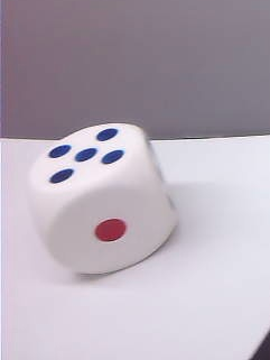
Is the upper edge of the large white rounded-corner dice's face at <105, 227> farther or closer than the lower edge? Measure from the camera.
Closer.
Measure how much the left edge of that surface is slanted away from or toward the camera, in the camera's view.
2 degrees toward.
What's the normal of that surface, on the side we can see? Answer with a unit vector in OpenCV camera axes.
[0.05, 0.57, -0.82]
